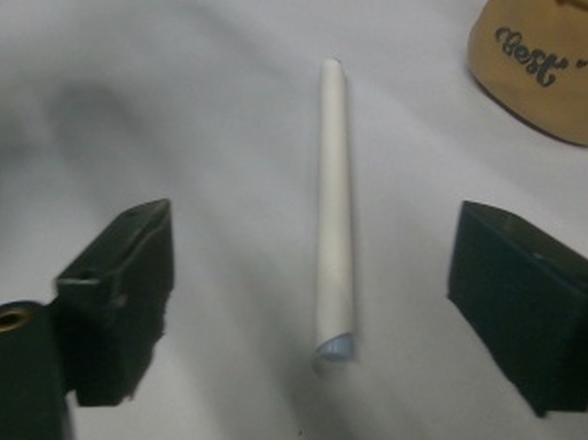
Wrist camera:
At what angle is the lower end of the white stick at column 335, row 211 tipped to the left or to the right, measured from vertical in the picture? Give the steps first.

Ends: lower column 337, row 365; upper column 332, row 59
Result: 1 deg right

